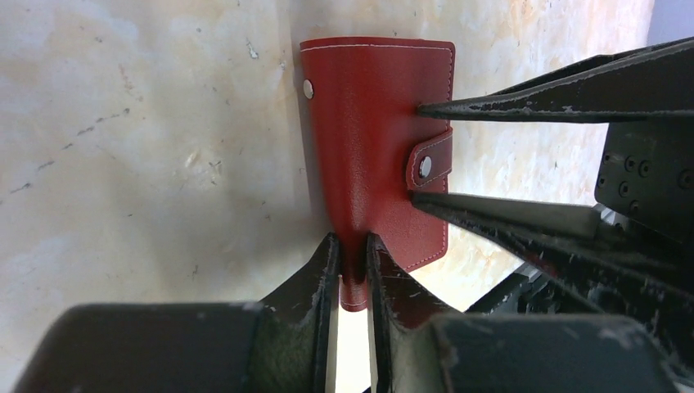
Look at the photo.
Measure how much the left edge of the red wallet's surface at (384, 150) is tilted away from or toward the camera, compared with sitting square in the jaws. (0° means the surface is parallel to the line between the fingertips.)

37° toward

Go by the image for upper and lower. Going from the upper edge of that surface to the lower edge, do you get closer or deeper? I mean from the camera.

Deeper

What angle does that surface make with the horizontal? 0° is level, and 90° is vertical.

5°

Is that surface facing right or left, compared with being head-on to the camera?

Right

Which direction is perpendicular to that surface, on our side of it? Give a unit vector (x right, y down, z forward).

(0.60, 0.21, -0.77)

